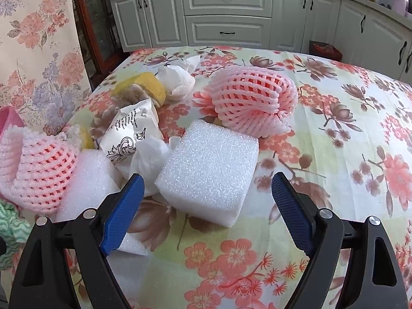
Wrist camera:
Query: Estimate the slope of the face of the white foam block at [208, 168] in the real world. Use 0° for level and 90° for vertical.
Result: 4°.
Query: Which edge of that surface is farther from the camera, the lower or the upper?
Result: The upper edge.
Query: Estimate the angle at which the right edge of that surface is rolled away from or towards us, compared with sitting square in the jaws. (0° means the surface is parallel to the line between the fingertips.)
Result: Towards us by 4°.
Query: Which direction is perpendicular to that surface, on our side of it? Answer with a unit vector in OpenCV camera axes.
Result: [-0.07, -0.51, -0.86]
